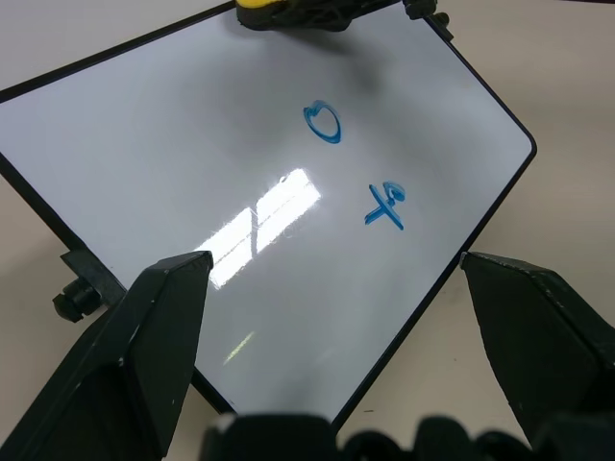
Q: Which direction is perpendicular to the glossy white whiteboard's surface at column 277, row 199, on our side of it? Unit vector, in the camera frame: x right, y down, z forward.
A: x=0.45, y=-0.29, z=-0.84
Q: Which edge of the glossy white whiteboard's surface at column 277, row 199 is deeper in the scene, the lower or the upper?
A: the upper edge
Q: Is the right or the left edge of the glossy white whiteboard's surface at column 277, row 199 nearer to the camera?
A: the left edge
